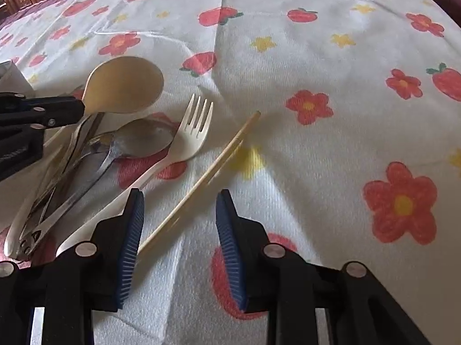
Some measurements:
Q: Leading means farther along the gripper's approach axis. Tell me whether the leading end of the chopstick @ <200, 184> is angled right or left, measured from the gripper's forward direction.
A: Right
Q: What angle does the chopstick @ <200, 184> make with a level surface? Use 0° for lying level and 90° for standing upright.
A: 1°
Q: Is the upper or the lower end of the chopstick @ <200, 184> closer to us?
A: Lower
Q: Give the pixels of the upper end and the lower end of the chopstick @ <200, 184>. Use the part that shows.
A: <259, 111> and <137, 253>
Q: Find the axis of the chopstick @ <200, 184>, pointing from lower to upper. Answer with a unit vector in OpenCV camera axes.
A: (0.58, -0.72, 0.37)
